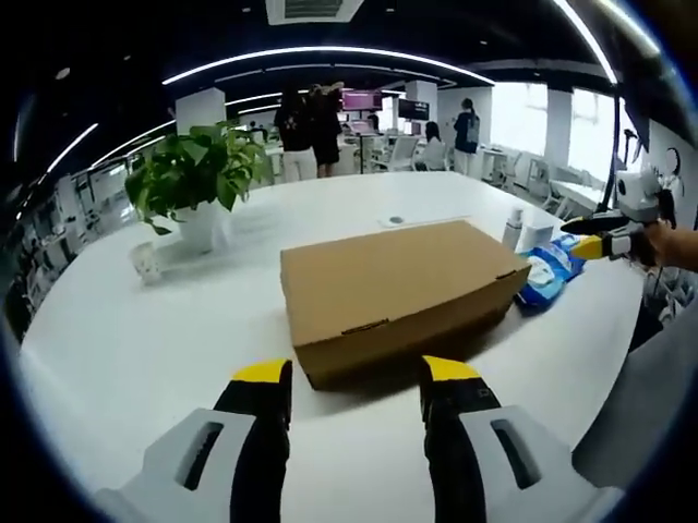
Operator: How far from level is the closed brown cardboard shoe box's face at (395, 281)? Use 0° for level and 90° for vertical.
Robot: 1 degree
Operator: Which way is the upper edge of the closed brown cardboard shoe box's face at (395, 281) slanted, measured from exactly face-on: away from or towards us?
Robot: Away
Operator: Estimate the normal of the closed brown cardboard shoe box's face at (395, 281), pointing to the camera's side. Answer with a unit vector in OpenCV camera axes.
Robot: x=-0.04, y=-0.83, z=-0.56
